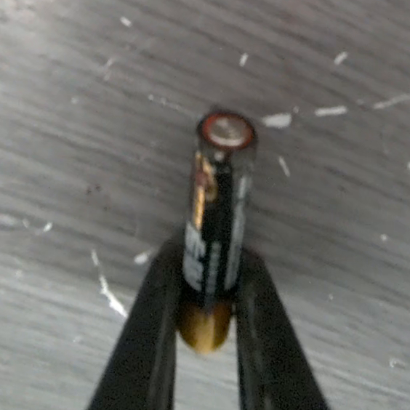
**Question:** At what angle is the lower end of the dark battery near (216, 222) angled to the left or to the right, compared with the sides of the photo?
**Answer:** 6° to the left.

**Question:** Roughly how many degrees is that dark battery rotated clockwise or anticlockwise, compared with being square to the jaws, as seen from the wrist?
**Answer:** 5° clockwise.

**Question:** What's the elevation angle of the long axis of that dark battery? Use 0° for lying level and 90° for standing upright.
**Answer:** 4°.

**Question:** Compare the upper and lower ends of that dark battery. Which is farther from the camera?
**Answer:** The lower end.

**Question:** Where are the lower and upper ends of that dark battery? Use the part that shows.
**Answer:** (202, 352) and (227, 111)

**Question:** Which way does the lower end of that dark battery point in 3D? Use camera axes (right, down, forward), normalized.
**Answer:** x=-0.08, y=0.76, z=0.64

